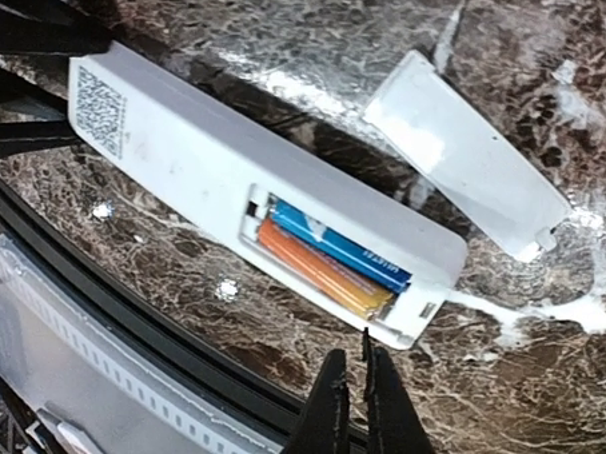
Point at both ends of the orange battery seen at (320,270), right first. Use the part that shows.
(383,310) and (259,227)
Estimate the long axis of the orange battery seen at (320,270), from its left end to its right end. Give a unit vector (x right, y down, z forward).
(0.79, 0.53, -0.31)
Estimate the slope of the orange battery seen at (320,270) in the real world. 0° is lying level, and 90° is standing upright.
7°
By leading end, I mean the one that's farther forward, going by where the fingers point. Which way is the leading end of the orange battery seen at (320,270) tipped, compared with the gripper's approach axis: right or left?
left
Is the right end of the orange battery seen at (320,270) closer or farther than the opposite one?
closer
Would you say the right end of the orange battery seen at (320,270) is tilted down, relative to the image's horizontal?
yes
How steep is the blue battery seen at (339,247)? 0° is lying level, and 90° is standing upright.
1°
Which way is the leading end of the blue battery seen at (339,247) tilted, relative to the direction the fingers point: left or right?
left
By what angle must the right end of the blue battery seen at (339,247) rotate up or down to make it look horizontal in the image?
turn it up by 29°
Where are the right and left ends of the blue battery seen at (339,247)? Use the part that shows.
(407,284) and (272,209)
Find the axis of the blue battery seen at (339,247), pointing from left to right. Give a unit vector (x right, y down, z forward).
(0.85, 0.49, -0.20)
